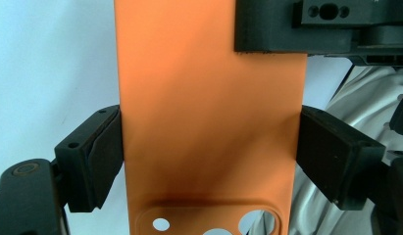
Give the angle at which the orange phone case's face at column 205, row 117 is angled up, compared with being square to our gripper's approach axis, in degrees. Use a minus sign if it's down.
7

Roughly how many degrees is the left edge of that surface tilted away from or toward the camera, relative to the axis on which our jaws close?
toward the camera by 1 degree

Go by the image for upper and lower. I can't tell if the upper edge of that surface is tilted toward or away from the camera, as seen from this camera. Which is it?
toward the camera

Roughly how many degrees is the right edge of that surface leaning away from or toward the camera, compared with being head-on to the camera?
away from the camera by 4 degrees

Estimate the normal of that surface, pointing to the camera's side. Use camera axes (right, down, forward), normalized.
x=0.04, y=0.19, z=-0.98

